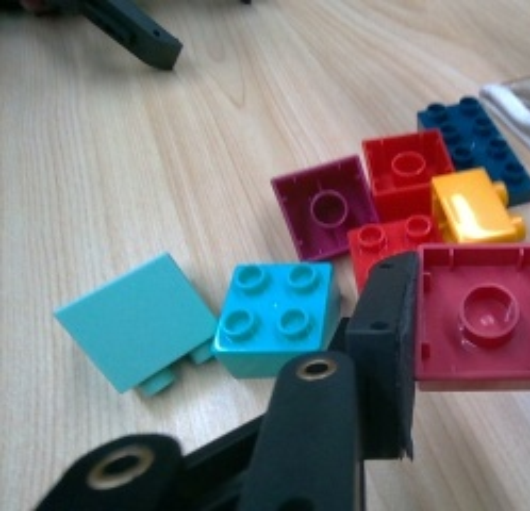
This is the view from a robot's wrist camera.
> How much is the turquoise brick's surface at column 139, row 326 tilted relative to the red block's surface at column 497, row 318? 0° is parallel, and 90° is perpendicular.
38°.
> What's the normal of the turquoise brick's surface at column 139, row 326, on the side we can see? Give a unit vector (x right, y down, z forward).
x=0.08, y=-0.05, z=-1.00
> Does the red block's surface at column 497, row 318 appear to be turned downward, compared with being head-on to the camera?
No.
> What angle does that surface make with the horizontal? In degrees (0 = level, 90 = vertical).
5°.
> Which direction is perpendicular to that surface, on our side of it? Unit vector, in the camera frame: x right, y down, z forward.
x=-0.29, y=-0.54, z=-0.79
